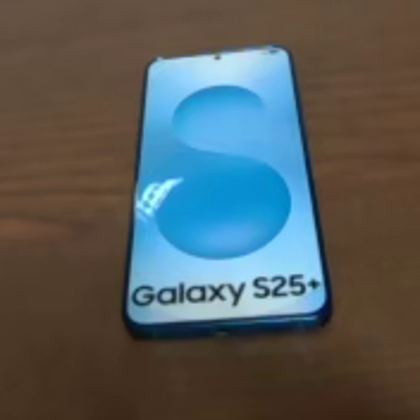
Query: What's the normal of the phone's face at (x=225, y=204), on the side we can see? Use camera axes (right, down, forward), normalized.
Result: x=-0.11, y=-0.67, z=-0.74
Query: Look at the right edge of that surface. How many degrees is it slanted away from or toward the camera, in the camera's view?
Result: toward the camera by 8°
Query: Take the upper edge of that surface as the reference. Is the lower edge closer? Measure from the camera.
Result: yes
